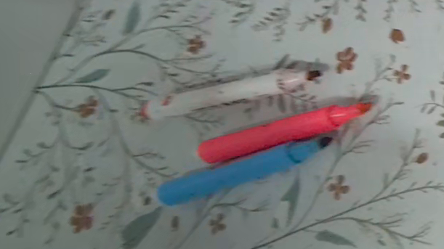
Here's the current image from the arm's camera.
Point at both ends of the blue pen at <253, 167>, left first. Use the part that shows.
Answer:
<157, 198> and <333, 141>
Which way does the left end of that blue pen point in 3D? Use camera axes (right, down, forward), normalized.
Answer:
[-0.69, 0.24, 0.68]
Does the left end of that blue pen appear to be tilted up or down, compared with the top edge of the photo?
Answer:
down
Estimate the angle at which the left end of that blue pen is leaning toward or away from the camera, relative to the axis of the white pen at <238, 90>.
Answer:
toward the camera by 1 degree
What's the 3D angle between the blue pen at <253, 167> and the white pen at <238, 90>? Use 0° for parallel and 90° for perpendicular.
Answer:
6 degrees
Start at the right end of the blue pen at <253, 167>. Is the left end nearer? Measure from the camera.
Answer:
nope
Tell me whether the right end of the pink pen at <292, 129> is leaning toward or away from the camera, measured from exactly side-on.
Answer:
toward the camera
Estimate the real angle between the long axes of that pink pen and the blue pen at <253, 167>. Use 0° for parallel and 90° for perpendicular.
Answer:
2 degrees
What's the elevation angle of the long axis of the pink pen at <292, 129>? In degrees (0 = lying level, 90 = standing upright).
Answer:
2 degrees
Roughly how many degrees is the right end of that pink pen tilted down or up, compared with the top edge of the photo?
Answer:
up by 16 degrees
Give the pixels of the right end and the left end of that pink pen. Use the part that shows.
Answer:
<371, 106> and <198, 156>
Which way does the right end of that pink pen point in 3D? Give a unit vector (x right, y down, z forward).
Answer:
[0.69, -0.20, -0.70]
